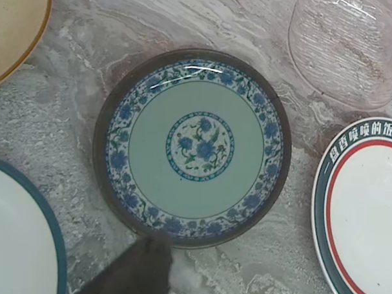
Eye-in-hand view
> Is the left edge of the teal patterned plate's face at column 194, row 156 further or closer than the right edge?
Closer
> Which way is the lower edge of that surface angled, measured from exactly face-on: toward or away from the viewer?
Toward
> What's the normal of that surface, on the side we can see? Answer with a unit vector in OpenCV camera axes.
x=0.24, y=-0.32, z=-0.92
